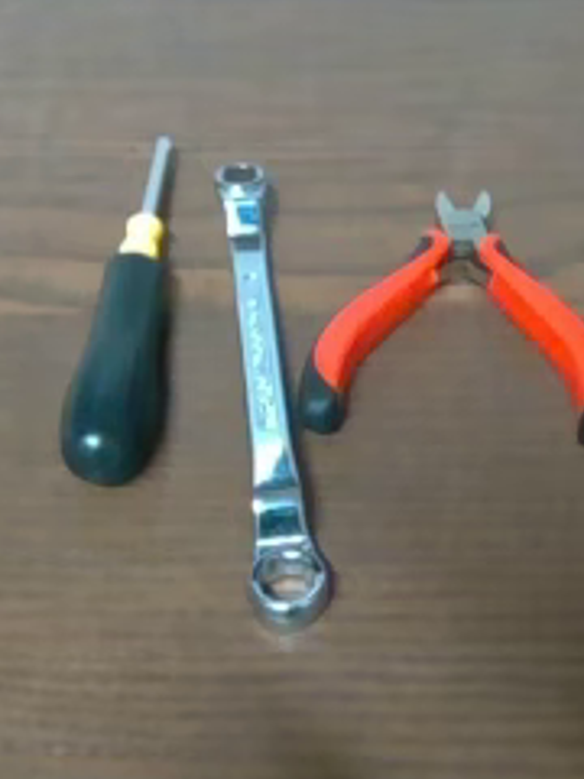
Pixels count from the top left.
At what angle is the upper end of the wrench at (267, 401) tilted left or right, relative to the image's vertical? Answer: 7 degrees left
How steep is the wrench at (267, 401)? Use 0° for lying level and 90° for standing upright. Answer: 1 degree
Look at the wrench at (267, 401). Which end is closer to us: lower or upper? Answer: the lower end
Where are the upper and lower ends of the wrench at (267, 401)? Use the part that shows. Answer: (239, 163) and (293, 628)
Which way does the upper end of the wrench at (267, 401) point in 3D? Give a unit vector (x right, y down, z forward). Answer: x=-0.09, y=-0.70, z=0.70
